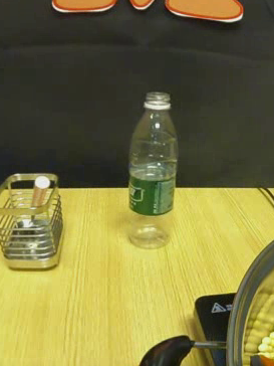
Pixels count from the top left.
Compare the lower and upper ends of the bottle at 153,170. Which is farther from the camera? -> the lower end
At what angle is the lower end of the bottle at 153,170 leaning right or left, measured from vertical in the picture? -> 4° left
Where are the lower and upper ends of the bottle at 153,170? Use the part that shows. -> 149,248 and 160,92
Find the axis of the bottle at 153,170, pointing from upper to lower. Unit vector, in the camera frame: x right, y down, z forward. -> (-0.04, 0.96, 0.28)
